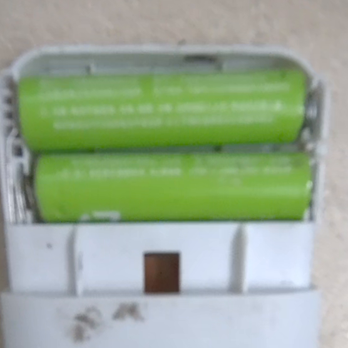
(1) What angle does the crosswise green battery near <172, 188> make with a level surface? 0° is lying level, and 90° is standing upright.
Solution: 1 degree.
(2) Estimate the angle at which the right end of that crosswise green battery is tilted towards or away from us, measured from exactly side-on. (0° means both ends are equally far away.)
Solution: Away from us by 1 degree.
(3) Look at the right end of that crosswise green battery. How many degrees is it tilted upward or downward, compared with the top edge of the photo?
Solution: Downward by 1 degree.
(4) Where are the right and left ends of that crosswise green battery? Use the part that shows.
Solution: <311, 190> and <34, 186>
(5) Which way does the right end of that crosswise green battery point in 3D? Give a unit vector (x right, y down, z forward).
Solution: (1.00, 0.01, 0.02)
